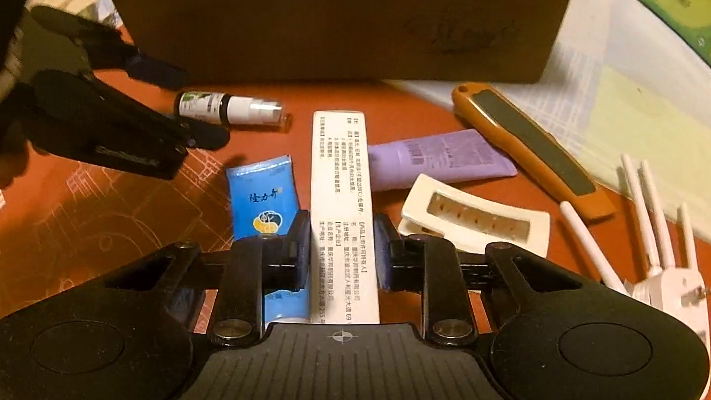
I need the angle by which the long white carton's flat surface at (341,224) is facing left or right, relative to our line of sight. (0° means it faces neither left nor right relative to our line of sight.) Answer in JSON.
{"direction": "none", "degrees": 0}
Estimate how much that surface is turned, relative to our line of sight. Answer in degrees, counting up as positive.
26
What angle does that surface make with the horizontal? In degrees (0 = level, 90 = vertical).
5°
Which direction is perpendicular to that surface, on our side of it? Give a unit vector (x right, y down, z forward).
x=0.03, y=-0.49, z=-0.87
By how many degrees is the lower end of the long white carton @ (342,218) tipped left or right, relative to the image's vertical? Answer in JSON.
{"direction": "right", "degrees": 1}
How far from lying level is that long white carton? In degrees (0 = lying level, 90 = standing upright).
3°
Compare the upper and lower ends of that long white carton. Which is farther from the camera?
the upper end
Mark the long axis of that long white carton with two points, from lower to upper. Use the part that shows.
(344,324) and (339,110)
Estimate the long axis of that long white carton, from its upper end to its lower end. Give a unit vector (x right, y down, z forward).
x=0.04, y=0.87, z=-0.49
